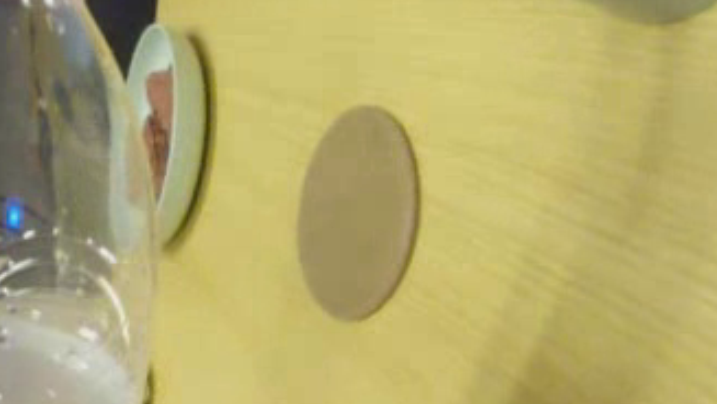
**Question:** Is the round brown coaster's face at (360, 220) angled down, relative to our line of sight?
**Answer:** no

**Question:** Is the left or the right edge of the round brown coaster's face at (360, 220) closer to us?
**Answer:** right

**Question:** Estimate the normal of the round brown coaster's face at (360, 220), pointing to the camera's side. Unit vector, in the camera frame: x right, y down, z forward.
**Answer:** [-0.84, -0.14, -0.52]

